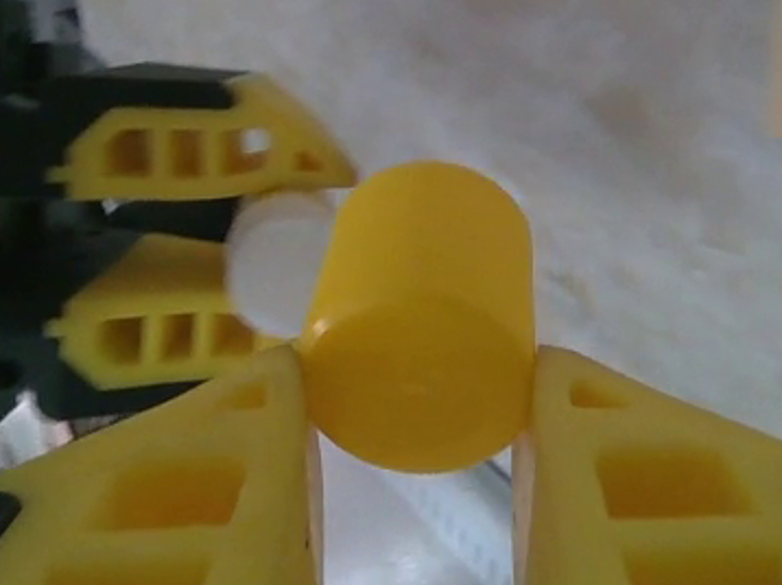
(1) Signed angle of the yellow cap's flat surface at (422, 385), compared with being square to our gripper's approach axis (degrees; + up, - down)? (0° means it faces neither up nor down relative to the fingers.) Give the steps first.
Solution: Normal (right, down, forward): x=-0.10, y=0.51, z=-0.86
Fingers: x=0.01, y=-0.64, z=0.77
Result: 9
